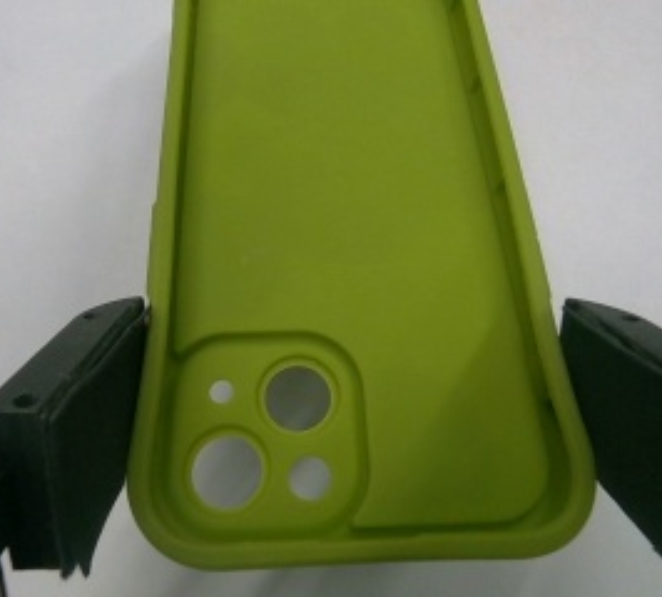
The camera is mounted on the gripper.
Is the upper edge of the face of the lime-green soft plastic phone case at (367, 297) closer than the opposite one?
nope
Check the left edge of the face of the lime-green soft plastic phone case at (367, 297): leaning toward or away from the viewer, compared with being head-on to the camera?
toward
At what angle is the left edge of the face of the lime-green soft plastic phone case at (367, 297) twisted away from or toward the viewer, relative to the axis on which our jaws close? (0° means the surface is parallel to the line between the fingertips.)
toward by 1 degree
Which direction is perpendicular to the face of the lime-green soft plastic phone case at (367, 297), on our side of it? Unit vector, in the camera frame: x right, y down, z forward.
(0.08, -0.40, -0.91)
